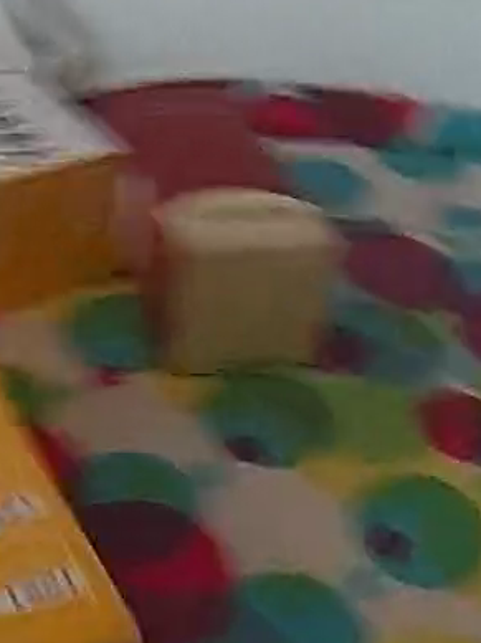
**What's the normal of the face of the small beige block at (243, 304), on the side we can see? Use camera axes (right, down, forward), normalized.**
(0.28, 0.59, -0.76)

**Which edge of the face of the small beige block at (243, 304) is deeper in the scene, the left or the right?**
Right

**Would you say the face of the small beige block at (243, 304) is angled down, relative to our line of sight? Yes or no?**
Yes

